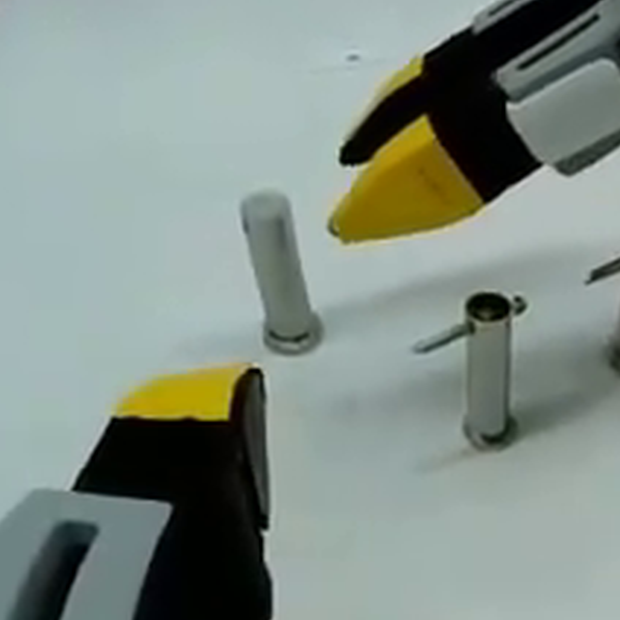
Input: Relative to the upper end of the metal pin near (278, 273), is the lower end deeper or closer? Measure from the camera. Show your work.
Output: Ends: lower (299, 353); upper (261, 191)
Axis, upper to lower (right, down, forward): [0.15, 0.74, 0.65]
Result: deeper
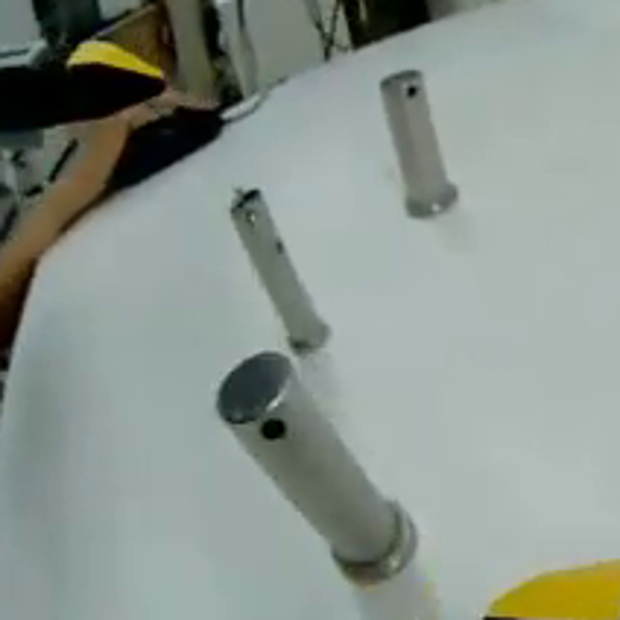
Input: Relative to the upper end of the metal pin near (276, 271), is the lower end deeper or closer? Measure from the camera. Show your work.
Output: Ends: lower (317, 349); upper (239, 192)
Axis, upper to lower (right, down, forward): [0.42, 0.73, 0.53]
Result: deeper
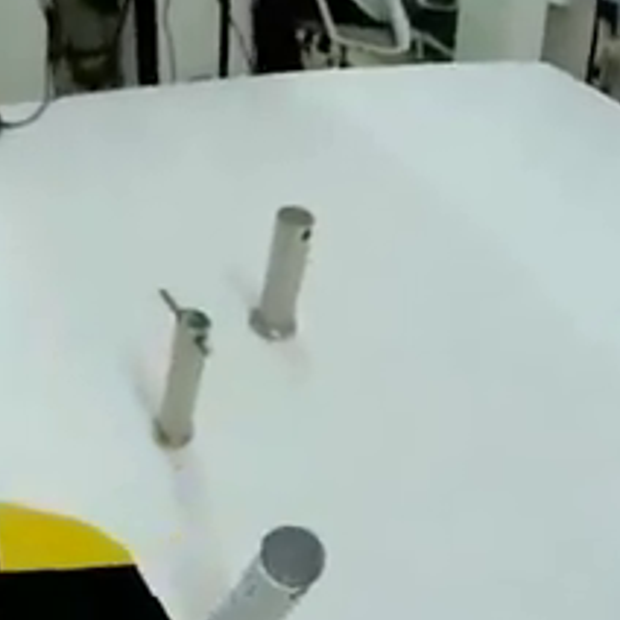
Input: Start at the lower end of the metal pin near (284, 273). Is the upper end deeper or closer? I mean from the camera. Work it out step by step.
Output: Ends: upper (296, 207); lower (270, 339)
Axis, lower to upper (right, down, forward): [0.20, -0.79, -0.57]
Result: closer
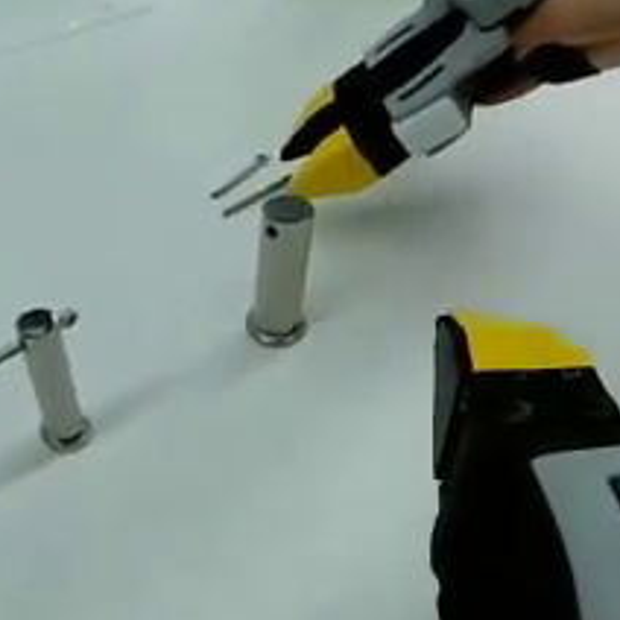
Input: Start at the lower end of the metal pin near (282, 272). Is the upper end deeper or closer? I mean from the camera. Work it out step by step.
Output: Ends: upper (288, 196); lower (273, 347)
Axis, lower to upper (right, down, forward): [0.09, -0.69, -0.71]
Result: closer
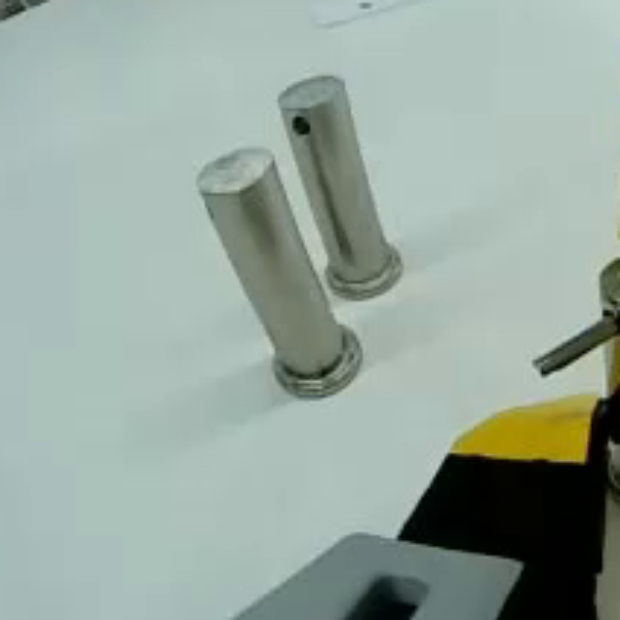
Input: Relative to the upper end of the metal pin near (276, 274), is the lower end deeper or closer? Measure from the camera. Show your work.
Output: Ends: lower (334, 392); upper (229, 152)
Axis, upper to lower (right, down, forward): [0.31, 0.70, 0.64]
Result: deeper
